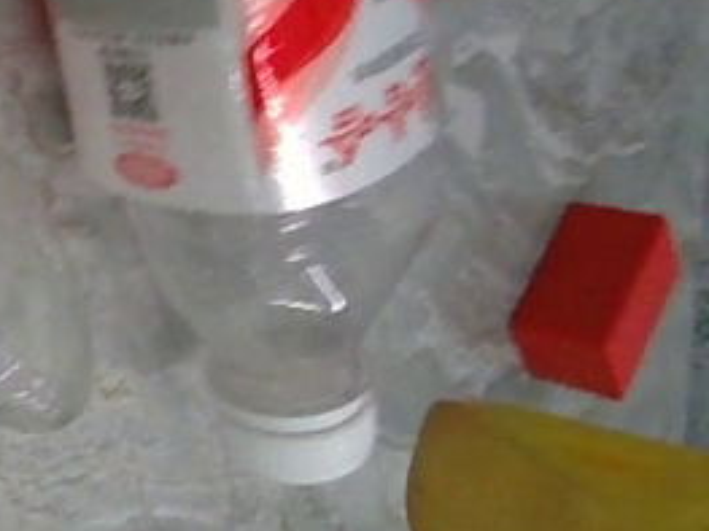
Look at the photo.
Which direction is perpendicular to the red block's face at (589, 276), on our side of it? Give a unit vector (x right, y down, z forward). x=-0.21, y=-0.60, z=-0.77
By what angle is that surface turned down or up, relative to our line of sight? Up by 37°
